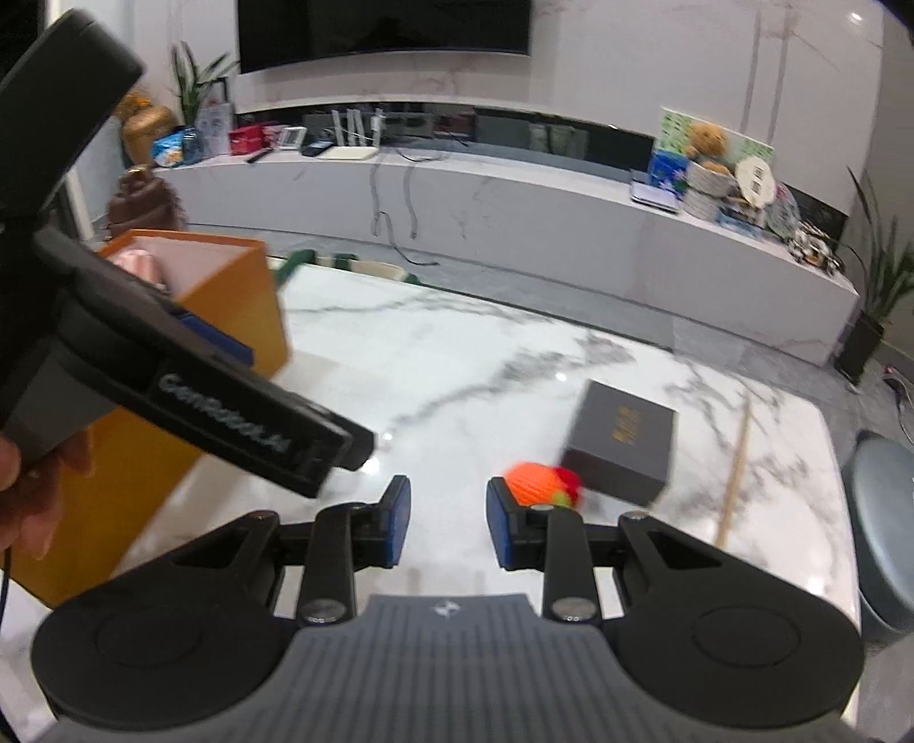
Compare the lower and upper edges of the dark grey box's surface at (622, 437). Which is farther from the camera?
Upper
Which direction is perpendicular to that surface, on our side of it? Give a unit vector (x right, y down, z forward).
x=0.05, y=-0.74, z=-0.67
